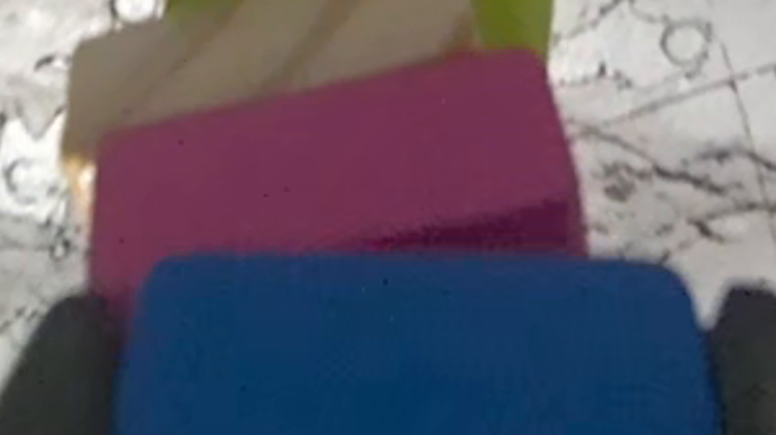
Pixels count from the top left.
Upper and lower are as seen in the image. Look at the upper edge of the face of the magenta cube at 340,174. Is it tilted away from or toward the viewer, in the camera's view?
Away from the viewer
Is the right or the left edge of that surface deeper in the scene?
The left edge
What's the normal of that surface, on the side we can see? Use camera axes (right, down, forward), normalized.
x=-0.14, y=-0.69, z=-0.71
